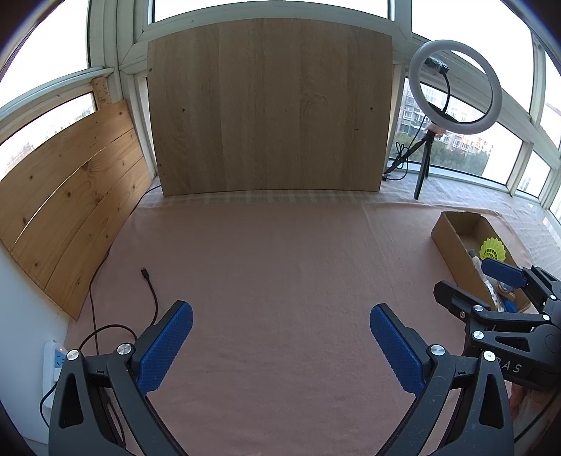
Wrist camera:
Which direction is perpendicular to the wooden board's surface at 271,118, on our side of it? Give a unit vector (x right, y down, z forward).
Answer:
(0.03, 0.53, -0.85)
